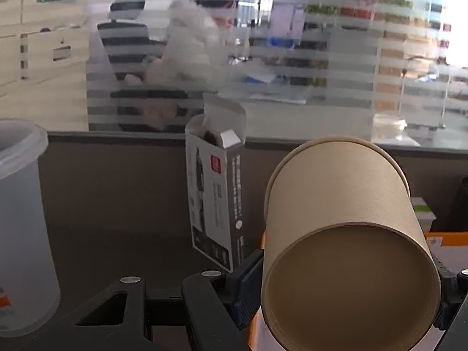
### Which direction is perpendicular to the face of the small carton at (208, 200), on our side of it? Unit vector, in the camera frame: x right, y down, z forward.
x=-0.75, y=0.29, z=-0.59

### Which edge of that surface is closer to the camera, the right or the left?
Right.

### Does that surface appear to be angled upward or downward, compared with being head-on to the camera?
Down.

